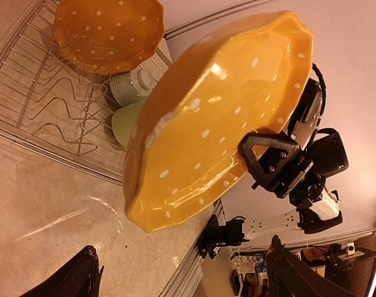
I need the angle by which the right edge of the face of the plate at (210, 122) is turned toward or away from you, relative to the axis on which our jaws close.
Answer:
away by 37°
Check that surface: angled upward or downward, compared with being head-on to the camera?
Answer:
down
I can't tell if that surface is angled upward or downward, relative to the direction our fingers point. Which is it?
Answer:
down
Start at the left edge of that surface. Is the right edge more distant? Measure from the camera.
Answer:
yes
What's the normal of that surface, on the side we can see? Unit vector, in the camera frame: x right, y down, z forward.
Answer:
x=0.64, y=0.63, z=-0.44
